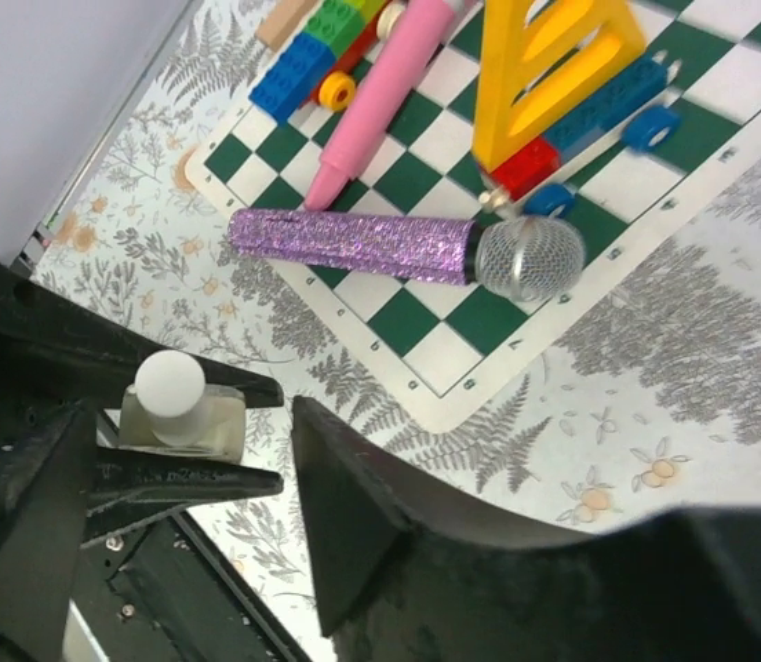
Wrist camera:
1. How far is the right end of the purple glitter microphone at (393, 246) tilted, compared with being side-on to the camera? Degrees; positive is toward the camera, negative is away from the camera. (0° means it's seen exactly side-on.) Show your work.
Ends: right (583, 268); left (229, 227)
Axis, left to right (right, down, forward): (0.90, 0.20, -0.40)
Result: 26
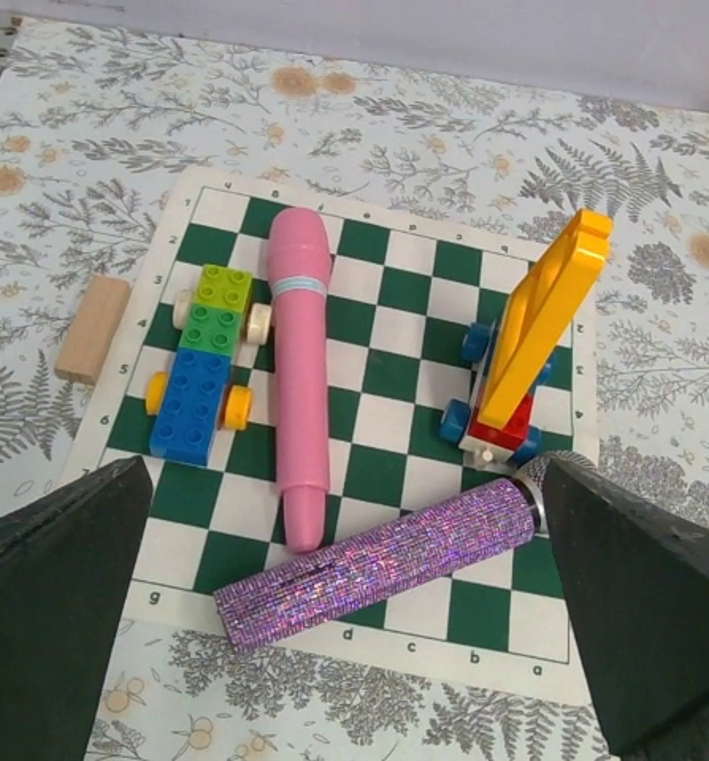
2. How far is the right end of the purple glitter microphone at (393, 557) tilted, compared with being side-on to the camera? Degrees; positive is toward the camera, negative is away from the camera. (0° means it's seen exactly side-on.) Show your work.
Ends: right (560, 489); left (222, 625)
Axis, left to right (right, down, forward): (0.92, -0.29, 0.27)
Result: -15
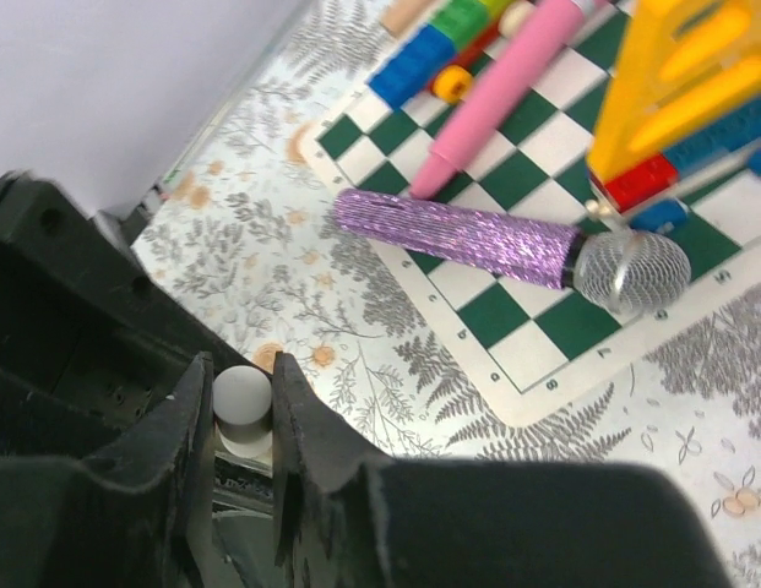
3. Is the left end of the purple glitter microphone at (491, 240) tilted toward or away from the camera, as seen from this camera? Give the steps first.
Ends: left (335, 204); right (686, 286)
Axis, right to left (right, down, forward): (-0.82, -0.30, 0.50)
Result: away
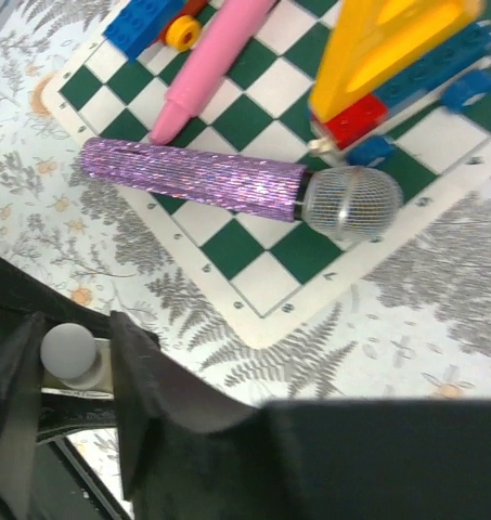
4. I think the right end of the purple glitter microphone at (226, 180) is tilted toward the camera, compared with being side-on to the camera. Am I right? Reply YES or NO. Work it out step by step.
Ends: right (398, 213); left (80, 152)
Axis, left to right (right, down, forward): (0.92, 0.28, -0.27)
Result: YES
